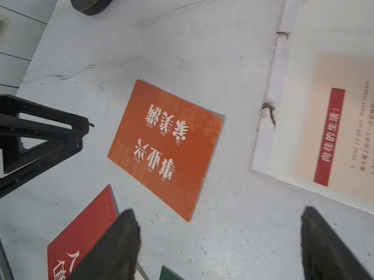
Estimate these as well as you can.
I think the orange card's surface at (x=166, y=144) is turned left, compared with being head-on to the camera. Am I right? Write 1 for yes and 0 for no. 1
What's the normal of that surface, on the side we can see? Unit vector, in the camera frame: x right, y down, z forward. (-0.62, -0.06, -0.78)
